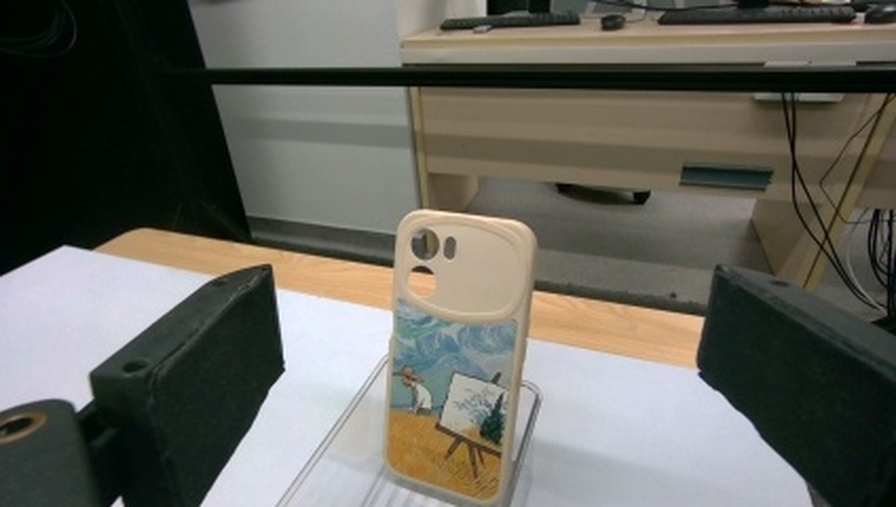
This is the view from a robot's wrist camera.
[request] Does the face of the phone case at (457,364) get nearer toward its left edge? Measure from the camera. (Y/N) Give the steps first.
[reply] Normal (right, down, forward): (-0.36, 0.11, -0.92)
Result: N
